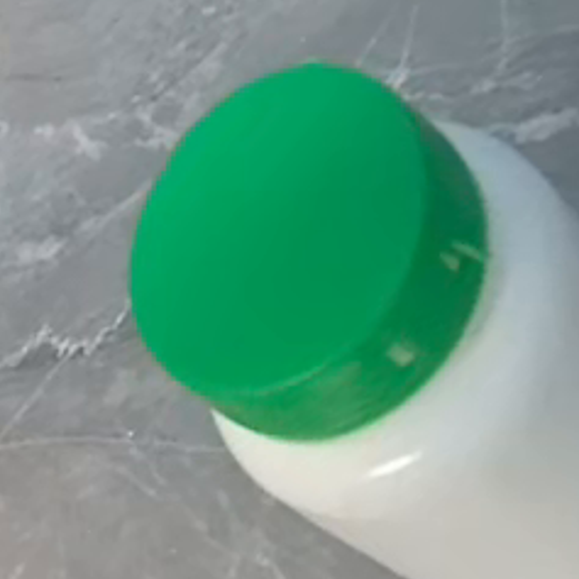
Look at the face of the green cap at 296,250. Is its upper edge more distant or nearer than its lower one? more distant
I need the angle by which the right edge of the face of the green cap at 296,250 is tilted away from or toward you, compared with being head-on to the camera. 34 degrees toward
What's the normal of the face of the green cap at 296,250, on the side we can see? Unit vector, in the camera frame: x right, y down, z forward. (-0.52, -0.34, -0.78)
